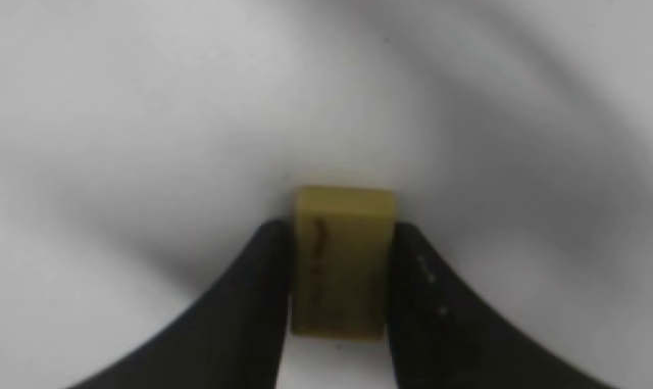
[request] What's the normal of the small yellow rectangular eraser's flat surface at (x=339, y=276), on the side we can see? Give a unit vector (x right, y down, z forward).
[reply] (-0.05, 0.35, -0.93)
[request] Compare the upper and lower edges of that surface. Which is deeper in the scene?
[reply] Lower.
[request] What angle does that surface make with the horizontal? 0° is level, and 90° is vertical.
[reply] 5°.
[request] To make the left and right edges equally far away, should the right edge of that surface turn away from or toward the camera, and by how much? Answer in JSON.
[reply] {"turn": "away", "degrees": 2}
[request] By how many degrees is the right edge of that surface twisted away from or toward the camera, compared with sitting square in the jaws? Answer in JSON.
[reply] {"direction": "toward", "degrees": 3}
